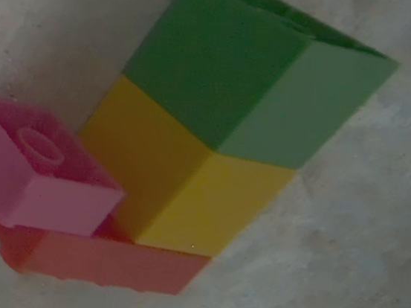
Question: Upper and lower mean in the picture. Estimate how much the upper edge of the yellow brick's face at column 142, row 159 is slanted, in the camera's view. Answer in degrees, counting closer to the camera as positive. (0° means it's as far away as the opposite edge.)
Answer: -1

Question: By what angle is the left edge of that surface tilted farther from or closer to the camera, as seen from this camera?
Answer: 36 degrees farther from the camera

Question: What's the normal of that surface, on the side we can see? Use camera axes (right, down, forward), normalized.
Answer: (-0.54, -0.02, -0.84)

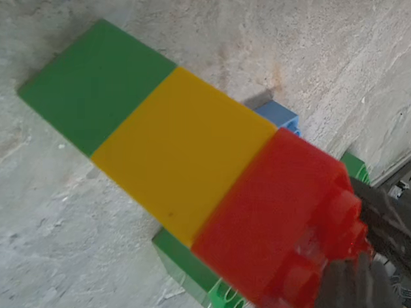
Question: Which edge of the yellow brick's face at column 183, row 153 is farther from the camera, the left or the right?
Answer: The left edge

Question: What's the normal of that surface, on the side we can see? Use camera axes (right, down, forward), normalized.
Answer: (-0.42, -0.31, -0.85)

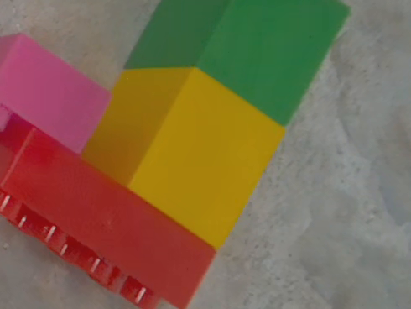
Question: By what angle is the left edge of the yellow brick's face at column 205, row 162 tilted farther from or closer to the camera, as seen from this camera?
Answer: 38 degrees closer to the camera

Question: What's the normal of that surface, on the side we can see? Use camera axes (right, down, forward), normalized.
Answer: (0.61, 0.15, -0.78)

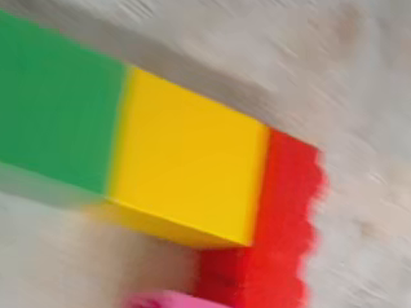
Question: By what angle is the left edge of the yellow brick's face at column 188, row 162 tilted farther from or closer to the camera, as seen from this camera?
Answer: 26 degrees closer to the camera

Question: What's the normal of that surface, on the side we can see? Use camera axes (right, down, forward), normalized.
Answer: (0.45, -0.12, -0.89)

